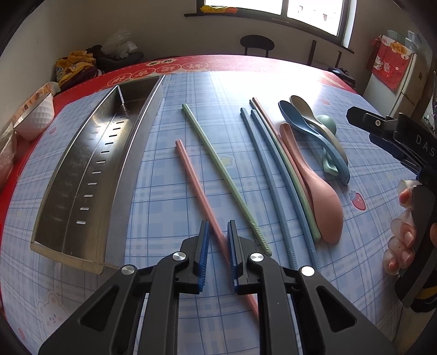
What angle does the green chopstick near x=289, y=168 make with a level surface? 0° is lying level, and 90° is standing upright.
1°.

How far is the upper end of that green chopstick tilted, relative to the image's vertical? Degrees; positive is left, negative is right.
25

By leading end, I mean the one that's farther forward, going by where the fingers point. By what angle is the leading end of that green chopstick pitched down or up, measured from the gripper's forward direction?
40° up.

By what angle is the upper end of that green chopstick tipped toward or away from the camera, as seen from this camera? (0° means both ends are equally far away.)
40° away.

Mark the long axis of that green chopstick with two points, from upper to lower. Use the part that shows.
x=251, y=99 and x=318, y=241

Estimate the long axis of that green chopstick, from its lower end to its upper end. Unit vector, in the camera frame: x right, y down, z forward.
(-0.14, -0.80, 0.59)

